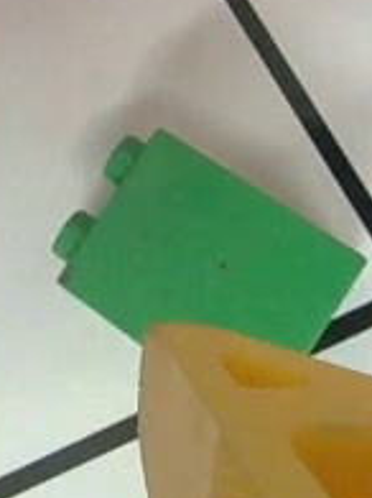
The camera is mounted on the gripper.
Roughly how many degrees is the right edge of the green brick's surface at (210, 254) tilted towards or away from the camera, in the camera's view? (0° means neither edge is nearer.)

3° towards the camera

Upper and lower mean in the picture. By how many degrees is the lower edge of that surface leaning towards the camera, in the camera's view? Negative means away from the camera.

2

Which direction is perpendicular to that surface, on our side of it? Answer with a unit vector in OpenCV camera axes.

[-0.07, -0.05, -1.00]

